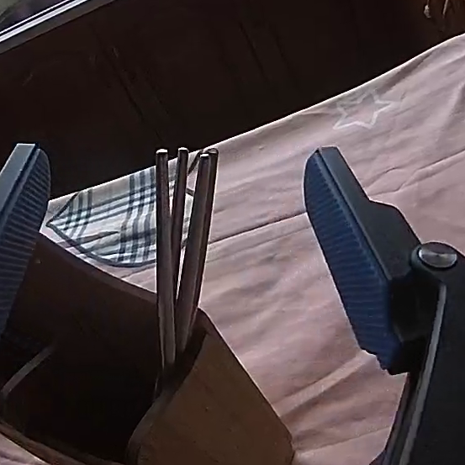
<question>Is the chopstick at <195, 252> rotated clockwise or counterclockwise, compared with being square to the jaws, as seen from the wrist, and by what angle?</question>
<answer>5° CW</answer>
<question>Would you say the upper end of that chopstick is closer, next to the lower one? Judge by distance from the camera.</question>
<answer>yes</answer>
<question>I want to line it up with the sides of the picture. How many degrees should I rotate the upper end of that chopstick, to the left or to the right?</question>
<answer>turn it 9° left</answer>
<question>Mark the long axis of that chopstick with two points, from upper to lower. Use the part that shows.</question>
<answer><210, 148> and <178, 353></answer>
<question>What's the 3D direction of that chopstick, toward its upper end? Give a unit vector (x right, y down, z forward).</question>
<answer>[0.14, -0.81, -0.56]</answer>
